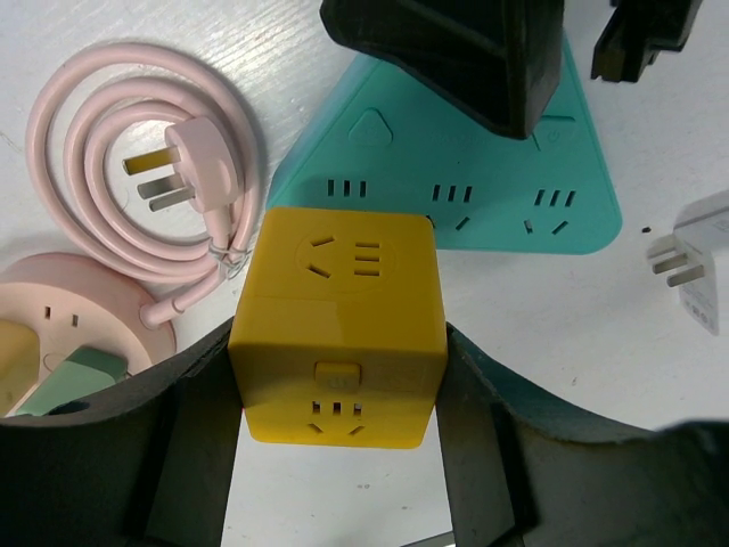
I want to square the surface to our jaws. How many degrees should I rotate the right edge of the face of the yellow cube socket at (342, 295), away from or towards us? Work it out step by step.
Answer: Normal (right, down, forward): [0.06, -0.70, -0.71]
Line between the fingertips: [1.00, 0.01, 0.00]
Result: Turn it towards us by 3°
